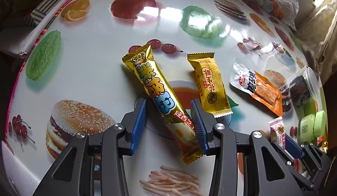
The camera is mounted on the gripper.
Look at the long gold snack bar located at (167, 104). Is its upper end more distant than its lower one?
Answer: yep
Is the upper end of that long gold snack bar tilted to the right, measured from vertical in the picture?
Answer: nope
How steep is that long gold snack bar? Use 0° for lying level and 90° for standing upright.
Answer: 1 degree
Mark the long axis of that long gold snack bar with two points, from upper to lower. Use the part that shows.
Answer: (136, 48) and (199, 157)
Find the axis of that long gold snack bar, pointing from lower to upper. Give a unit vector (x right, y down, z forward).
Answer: x=-0.49, y=-0.85, z=0.16
